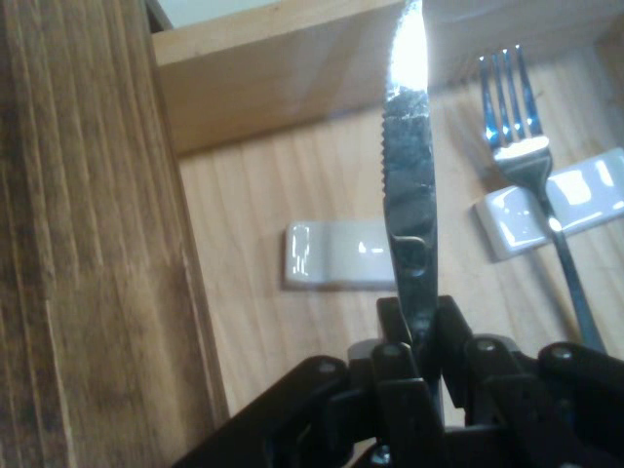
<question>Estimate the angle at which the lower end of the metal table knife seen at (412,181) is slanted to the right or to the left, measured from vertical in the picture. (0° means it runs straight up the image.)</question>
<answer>right by 2 deg</answer>
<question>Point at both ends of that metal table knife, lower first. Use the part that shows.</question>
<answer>(418,352) and (407,0)</answer>
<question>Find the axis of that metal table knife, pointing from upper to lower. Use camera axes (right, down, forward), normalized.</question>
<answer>x=0.06, y=0.99, z=0.16</answer>
